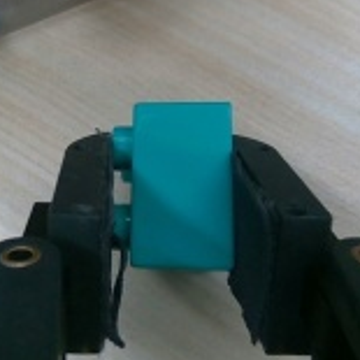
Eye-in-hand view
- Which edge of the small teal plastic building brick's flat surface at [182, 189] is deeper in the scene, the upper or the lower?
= Upper
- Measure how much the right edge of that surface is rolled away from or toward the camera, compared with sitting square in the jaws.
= Toward by 3°
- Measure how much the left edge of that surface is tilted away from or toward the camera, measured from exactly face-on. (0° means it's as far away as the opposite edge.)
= Toward by 4°
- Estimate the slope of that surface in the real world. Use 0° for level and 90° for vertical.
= 3°
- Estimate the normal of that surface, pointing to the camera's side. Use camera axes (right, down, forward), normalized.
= (0.07, -0.17, -0.98)
